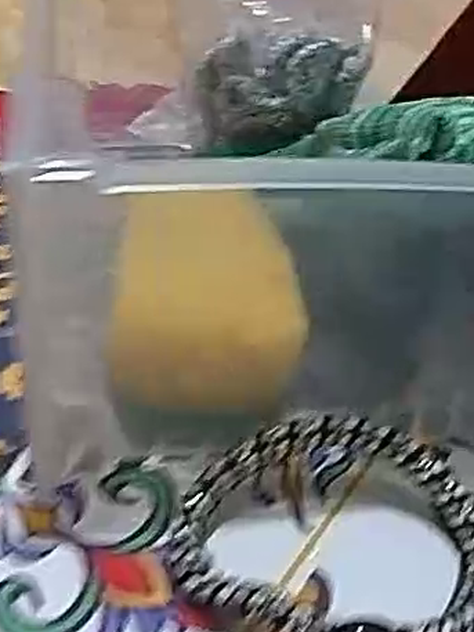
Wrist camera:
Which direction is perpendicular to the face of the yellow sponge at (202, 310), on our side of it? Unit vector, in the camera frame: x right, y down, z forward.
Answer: x=0.20, y=0.70, z=-0.69
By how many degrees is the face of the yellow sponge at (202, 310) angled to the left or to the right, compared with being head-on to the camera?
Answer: 14° right
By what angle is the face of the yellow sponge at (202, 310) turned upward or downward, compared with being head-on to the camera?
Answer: 45° down
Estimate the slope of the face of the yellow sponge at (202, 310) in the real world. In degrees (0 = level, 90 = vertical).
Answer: 85°
